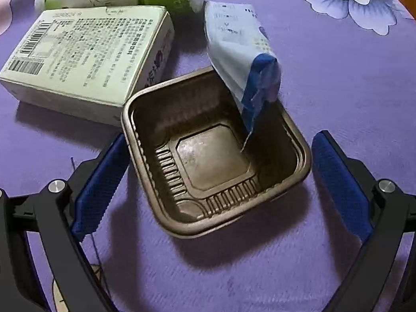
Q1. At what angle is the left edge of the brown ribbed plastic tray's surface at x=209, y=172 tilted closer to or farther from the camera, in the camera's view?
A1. farther by 2 deg

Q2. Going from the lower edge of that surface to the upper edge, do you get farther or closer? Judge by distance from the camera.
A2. farther

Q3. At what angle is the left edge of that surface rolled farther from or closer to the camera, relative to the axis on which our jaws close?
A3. farther by 1 deg

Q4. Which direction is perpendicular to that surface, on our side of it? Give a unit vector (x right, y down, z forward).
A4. [-0.04, -0.26, -0.96]

